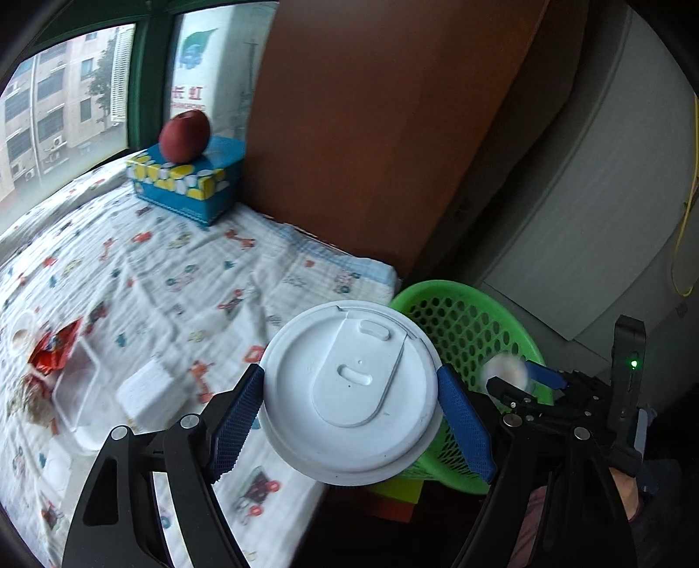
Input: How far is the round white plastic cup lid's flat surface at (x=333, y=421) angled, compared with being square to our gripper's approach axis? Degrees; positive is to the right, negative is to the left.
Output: 0
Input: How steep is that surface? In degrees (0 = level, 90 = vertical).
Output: 16°
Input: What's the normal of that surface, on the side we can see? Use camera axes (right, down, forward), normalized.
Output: [0.02, -0.53, -0.85]
